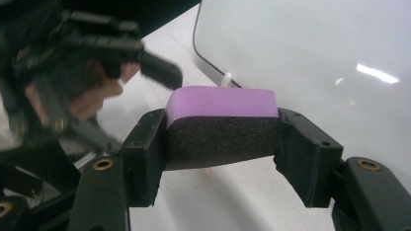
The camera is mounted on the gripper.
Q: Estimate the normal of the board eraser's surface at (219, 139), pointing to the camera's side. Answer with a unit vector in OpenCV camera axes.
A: x=0.17, y=0.48, z=-0.86
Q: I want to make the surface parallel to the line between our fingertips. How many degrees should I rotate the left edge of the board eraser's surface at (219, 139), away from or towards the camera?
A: Turn it 9 deg away from the camera
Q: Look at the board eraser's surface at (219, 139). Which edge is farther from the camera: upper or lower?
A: Lower
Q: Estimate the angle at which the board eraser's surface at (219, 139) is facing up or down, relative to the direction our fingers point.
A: 10 deg down
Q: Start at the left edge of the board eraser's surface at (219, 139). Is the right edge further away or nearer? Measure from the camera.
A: Further away
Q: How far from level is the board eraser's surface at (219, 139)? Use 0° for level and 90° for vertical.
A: 74 deg
